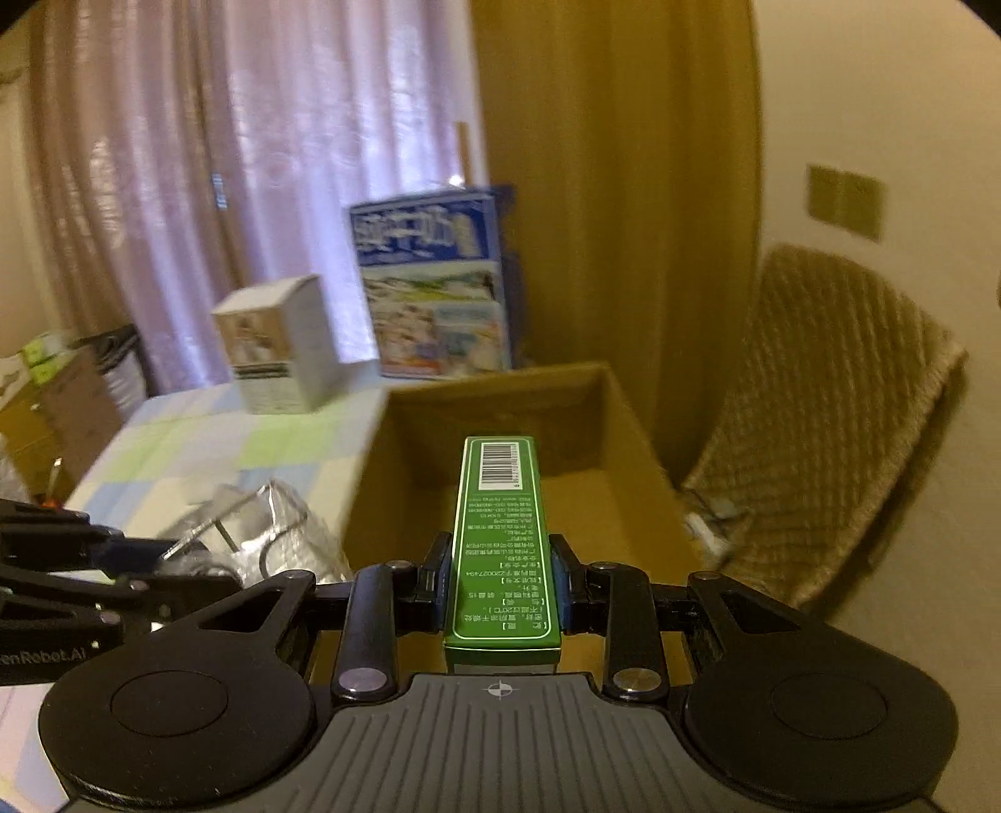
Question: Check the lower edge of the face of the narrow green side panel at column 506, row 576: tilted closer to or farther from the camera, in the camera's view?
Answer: Closer

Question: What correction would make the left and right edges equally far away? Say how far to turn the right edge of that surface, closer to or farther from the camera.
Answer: Turn it farther from the camera by 3°

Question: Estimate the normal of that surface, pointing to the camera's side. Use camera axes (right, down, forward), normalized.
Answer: (-0.05, -0.87, -0.49)

